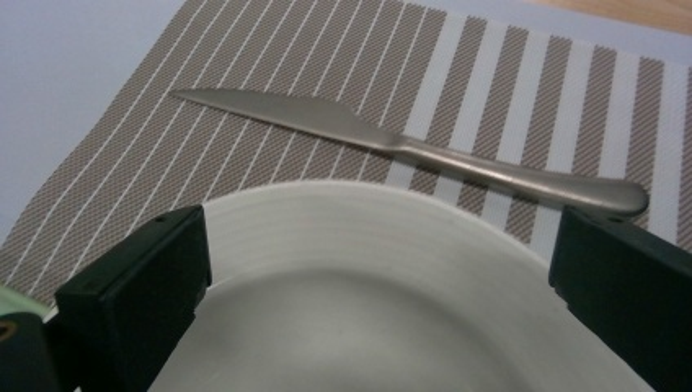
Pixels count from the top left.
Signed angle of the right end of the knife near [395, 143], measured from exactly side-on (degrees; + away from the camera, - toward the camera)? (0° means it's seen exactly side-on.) -8
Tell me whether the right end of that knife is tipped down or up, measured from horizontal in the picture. Down.
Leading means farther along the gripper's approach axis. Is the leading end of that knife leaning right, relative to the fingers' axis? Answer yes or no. No.
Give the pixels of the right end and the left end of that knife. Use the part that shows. [642, 216] and [174, 78]
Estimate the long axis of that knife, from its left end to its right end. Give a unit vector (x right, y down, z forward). (0.93, 0.31, -0.18)
